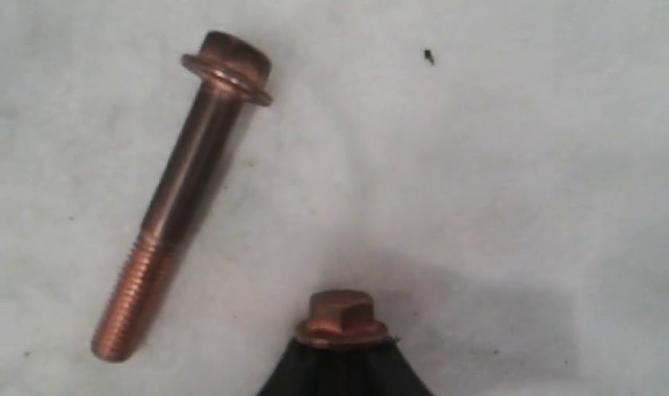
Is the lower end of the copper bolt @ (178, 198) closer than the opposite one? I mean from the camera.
No.
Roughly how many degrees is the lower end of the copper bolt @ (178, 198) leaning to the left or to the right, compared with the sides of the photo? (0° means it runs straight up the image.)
Left by 23°.
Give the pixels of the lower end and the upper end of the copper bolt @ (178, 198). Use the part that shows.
(109, 361) and (243, 41)
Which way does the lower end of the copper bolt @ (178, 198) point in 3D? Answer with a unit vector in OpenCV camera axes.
x=-0.42, y=0.91, z=0.07
